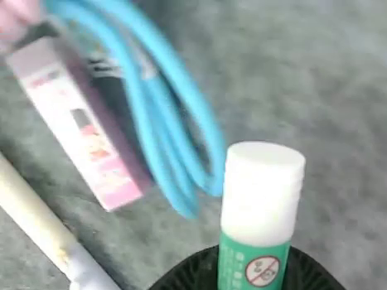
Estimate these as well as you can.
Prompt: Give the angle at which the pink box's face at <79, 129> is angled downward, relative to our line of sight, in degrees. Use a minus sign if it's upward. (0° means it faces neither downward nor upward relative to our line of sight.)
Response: 11

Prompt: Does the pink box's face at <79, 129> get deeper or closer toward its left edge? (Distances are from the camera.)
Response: Deeper.

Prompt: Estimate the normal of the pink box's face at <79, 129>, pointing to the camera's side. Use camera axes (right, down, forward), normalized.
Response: (-0.13, 0.21, -0.97)

